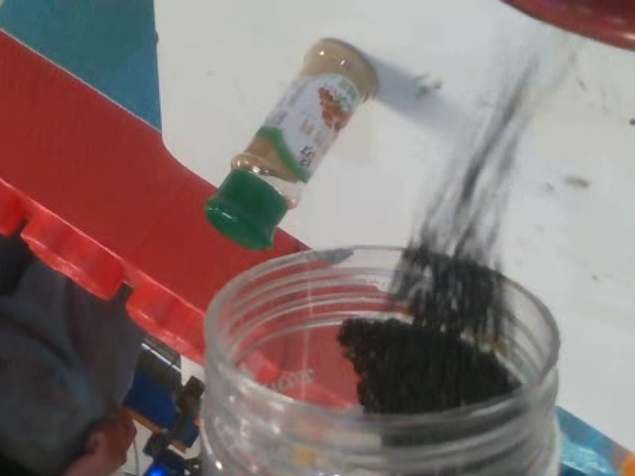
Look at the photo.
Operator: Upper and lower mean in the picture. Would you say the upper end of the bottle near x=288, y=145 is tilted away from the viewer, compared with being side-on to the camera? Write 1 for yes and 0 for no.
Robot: 1
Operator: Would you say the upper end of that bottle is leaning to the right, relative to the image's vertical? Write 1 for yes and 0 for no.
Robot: 1
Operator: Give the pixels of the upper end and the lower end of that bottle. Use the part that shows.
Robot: x=353, y=47 and x=228, y=237
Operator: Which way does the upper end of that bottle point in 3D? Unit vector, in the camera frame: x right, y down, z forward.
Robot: [0.51, -0.81, 0.28]
